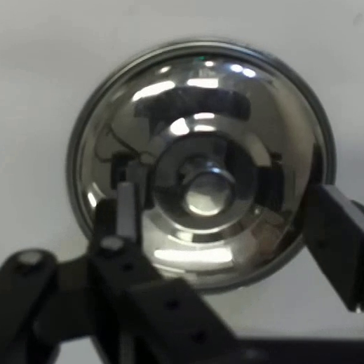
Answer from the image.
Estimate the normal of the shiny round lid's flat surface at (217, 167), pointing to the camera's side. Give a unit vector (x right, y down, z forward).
x=0.08, y=0.19, z=-0.98

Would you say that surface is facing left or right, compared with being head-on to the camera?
right

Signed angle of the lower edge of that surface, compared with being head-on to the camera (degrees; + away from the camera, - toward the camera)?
10

